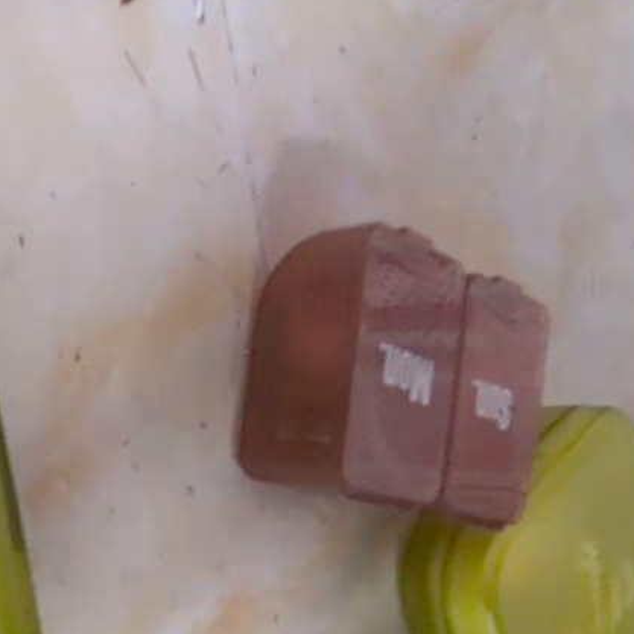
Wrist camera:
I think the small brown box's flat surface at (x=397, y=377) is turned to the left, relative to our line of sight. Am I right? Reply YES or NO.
NO
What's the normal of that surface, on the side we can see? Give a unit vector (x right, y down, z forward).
x=0.77, y=-0.03, z=-0.64
